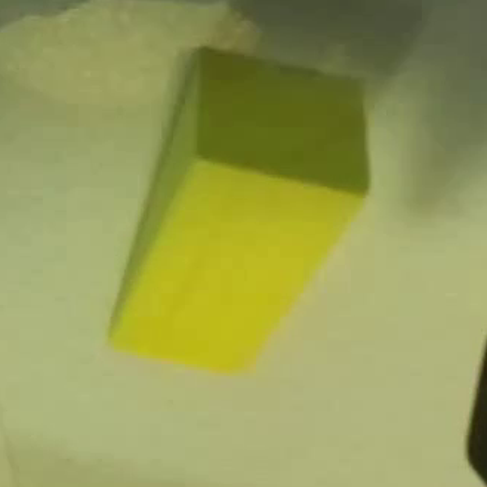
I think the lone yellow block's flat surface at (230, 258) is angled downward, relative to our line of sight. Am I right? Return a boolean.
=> True
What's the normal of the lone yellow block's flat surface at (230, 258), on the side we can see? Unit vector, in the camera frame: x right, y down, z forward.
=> [0.05, 0.69, -0.72]
